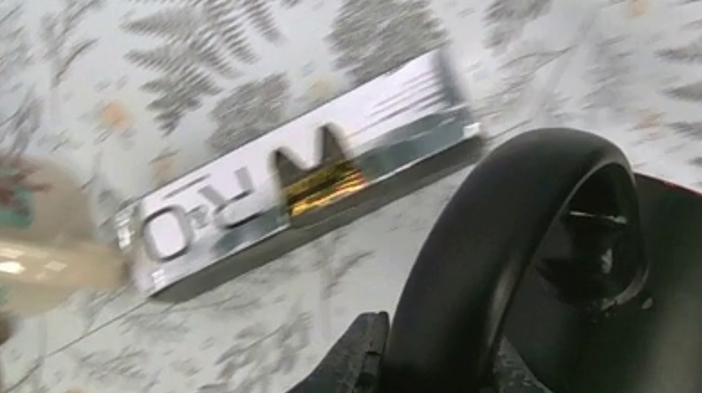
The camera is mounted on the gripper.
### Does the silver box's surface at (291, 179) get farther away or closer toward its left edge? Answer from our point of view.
farther away

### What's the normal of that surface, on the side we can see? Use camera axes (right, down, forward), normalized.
(-0.26, -0.11, -0.96)

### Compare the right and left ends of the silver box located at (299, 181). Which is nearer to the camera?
right

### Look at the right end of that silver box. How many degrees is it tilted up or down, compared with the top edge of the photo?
28° up

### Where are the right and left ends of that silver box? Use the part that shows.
(464, 95) and (126, 271)

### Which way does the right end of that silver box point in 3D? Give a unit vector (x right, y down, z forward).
(0.87, -0.45, -0.18)

